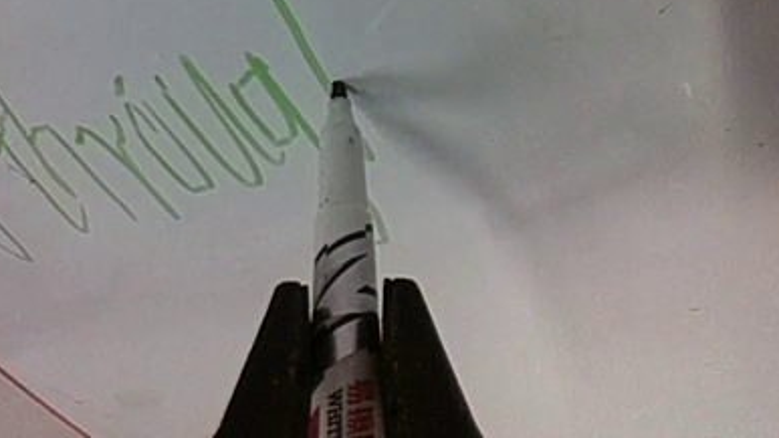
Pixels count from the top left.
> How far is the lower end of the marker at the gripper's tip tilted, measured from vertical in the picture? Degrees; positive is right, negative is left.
0
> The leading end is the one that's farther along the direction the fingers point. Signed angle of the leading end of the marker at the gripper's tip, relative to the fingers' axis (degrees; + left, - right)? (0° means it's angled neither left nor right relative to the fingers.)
1
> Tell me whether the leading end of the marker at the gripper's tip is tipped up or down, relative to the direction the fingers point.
down
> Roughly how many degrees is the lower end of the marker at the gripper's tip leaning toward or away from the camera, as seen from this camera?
toward the camera by 56 degrees
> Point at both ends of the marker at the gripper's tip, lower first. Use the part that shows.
x=344, y=437 and x=342, y=81
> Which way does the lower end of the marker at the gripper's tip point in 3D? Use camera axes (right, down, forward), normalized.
x=0.06, y=0.58, z=-0.81
